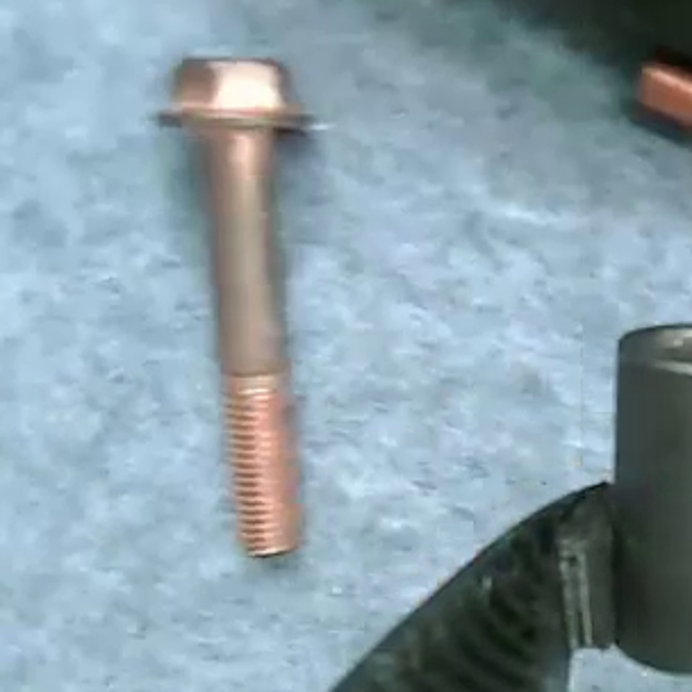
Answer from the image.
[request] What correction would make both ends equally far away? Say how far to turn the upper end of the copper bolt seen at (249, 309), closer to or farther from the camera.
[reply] Turn it farther from the camera by 12°.
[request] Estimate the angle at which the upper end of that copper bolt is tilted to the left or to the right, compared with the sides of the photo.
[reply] Left by 4°.
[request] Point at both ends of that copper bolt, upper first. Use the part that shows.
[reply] (229, 58) and (267, 555)
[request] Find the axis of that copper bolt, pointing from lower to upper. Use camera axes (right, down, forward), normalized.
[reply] x=-0.05, y=-0.97, z=-0.24
